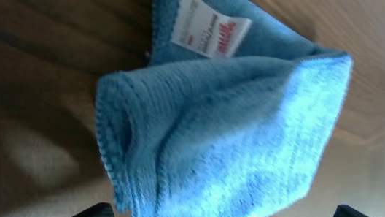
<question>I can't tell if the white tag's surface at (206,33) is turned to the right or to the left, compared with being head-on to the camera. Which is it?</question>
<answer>Right</answer>
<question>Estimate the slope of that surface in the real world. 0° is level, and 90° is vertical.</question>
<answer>11°</answer>
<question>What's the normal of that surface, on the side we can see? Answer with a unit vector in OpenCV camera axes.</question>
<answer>x=0.40, y=0.22, z=-0.89</answer>
